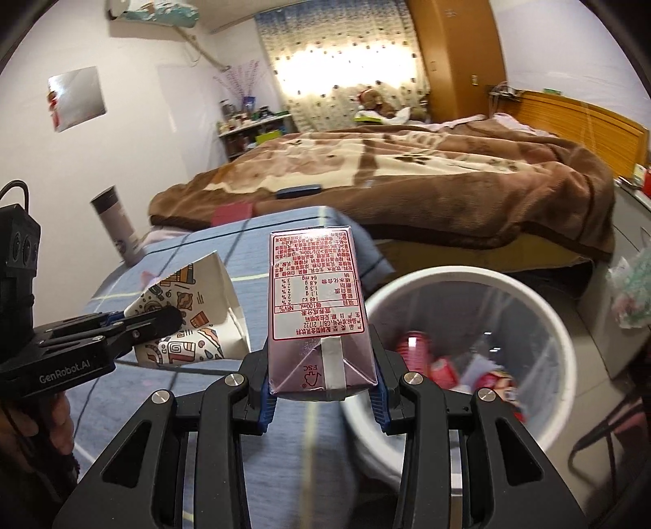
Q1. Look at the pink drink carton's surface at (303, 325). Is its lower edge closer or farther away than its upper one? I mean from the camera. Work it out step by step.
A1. Normal (right, down, forward): [-0.06, -0.49, -0.87]
Result: Closer.

